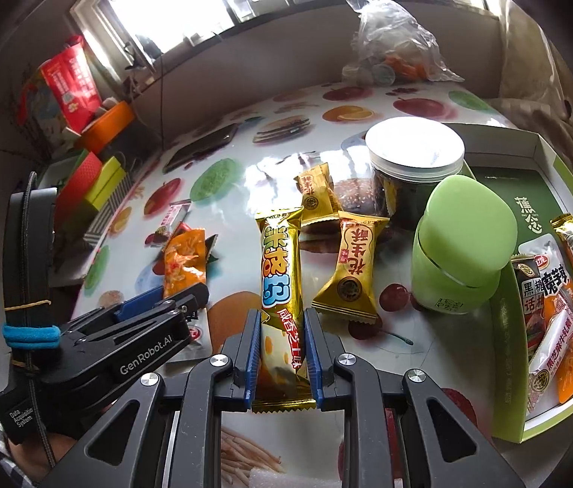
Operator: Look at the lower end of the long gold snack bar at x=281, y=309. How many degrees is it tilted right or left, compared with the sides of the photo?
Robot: 1° right.
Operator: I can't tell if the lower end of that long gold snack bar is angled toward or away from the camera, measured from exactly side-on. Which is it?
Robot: Toward.
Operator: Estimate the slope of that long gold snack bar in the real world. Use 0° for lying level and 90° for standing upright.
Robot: 1°.
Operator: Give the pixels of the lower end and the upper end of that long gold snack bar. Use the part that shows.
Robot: x=283, y=411 and x=279, y=207
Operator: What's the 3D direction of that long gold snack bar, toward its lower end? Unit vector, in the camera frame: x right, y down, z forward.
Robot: (0.03, 0.80, -0.61)
